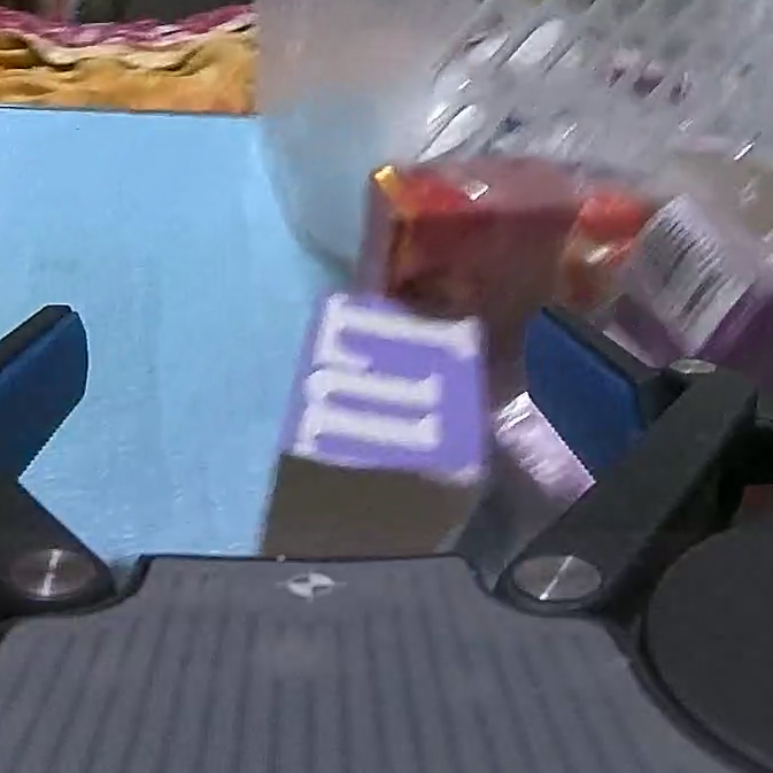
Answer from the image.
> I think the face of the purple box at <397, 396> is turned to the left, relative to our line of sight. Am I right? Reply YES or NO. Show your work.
Normal (right, down, forward): (0.10, -0.77, -0.63)
Result: NO
